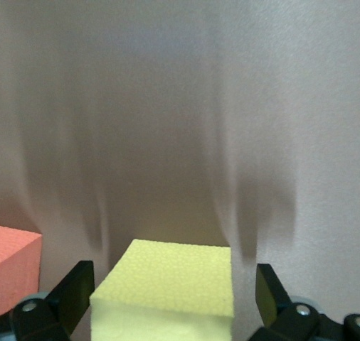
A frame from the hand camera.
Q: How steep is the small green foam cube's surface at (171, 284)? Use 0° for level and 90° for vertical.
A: 90 degrees.
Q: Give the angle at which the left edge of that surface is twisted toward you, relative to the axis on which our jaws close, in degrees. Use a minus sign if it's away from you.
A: 6
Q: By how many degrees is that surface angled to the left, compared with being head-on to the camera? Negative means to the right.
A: -7
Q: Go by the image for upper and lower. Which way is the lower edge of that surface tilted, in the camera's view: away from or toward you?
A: Toward.
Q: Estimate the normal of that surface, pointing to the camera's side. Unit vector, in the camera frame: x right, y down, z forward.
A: [0.08, -0.98, -0.17]
